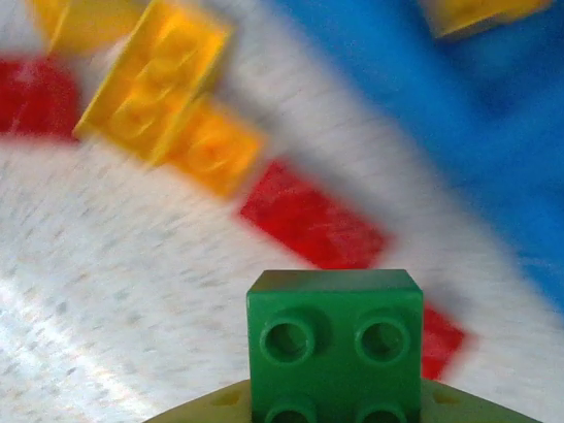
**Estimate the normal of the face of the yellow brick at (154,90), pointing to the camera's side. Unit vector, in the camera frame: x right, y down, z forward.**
x=-0.04, y=-0.05, z=-1.00

